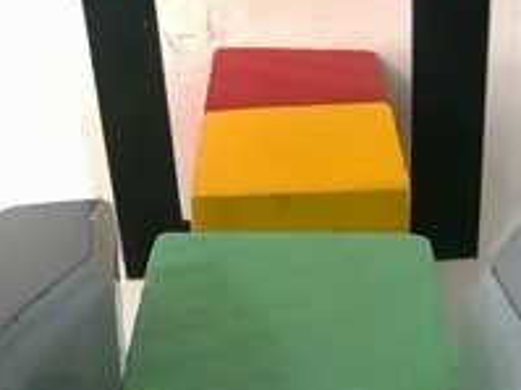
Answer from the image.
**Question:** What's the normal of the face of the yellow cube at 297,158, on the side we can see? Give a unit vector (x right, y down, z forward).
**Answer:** [-0.05, -0.87, -0.48]

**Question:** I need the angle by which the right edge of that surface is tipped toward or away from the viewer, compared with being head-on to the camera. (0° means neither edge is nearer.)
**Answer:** 4 degrees toward the viewer

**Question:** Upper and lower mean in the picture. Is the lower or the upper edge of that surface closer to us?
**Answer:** the lower edge

